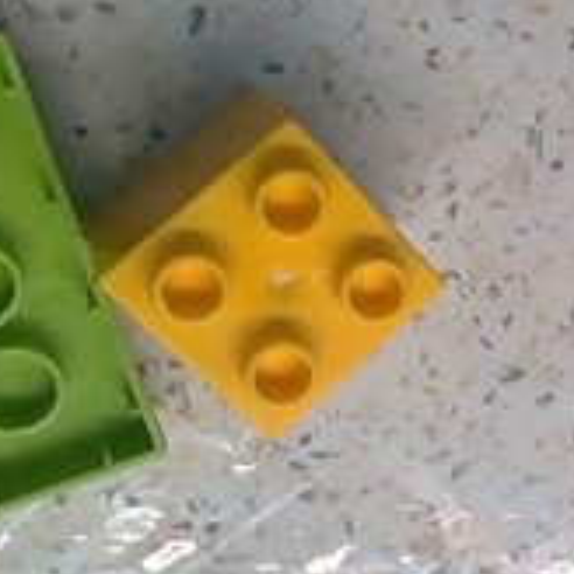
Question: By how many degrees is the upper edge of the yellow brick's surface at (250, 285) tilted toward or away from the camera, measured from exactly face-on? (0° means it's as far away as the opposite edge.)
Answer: 12° toward the camera

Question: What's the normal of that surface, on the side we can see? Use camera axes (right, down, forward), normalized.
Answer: x=0.13, y=0.21, z=-0.97

